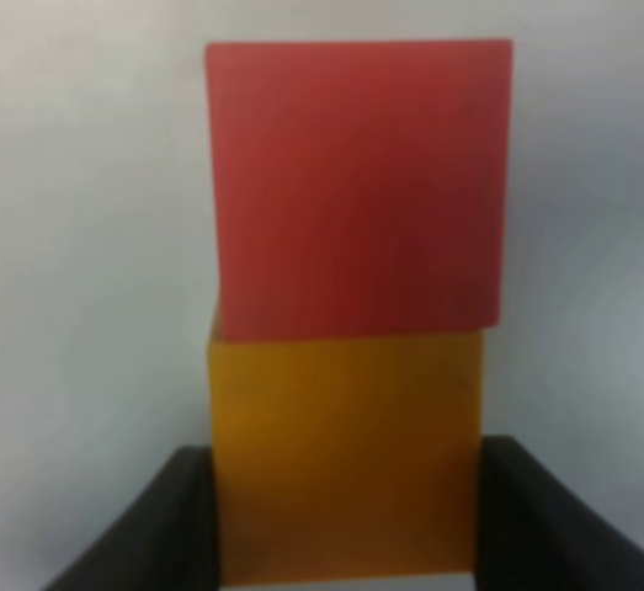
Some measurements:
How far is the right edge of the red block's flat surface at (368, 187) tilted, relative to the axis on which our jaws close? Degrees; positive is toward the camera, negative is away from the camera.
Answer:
-6
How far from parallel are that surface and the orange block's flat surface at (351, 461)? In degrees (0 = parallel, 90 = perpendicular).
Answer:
4°
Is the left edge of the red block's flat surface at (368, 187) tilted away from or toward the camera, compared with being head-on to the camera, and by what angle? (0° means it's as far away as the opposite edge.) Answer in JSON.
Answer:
{"direction": "toward", "degrees": 11}
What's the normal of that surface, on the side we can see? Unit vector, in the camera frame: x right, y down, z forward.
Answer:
(0.13, 0.23, -0.96)
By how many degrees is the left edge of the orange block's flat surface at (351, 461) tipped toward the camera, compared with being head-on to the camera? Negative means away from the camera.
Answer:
7
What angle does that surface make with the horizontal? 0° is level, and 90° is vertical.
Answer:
5°
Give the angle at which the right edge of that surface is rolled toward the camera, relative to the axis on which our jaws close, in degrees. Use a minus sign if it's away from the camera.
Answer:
-3
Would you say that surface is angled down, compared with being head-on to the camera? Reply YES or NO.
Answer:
YES
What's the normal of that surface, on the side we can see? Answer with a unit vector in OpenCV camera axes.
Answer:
(0.07, 0.22, -0.97)
